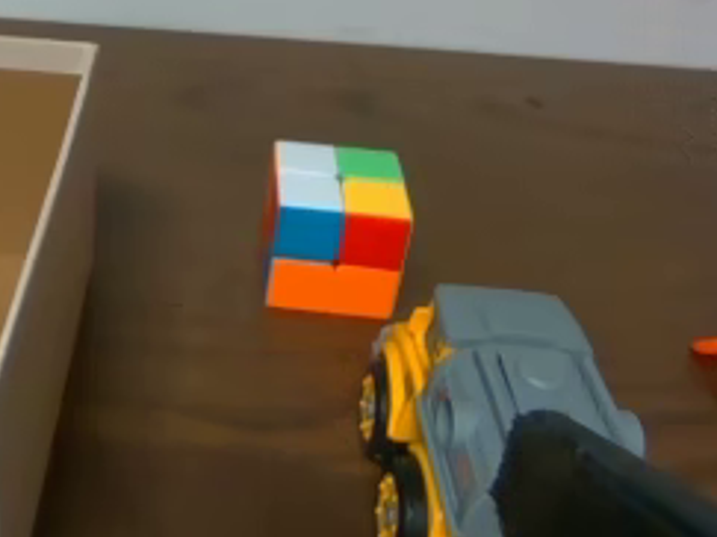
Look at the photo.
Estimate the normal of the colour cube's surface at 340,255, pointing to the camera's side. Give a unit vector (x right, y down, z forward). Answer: x=0.07, y=0.62, z=-0.78
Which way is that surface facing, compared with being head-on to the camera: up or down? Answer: down
